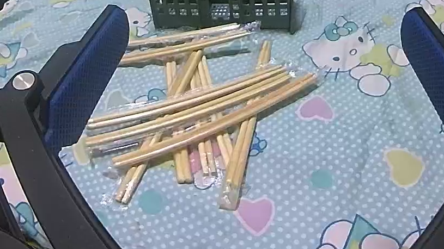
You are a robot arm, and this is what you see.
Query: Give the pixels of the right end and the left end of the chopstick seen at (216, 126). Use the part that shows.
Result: (316, 75) and (113, 165)
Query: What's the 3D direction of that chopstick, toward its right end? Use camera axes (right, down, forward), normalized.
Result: [0.86, -0.44, 0.26]
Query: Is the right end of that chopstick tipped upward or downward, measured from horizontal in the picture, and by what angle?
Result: 24° upward
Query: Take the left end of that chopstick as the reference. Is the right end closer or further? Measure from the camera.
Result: Further
